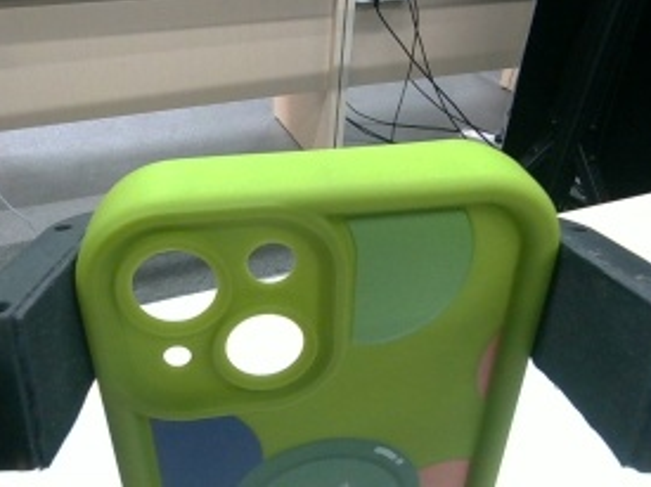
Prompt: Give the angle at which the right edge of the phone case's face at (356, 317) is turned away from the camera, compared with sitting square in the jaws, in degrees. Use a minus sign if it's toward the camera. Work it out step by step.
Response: Normal (right, down, forward): (0.18, 0.43, -0.88)
Line between the fingertips: (0.99, 0.00, 0.11)
Result: 5

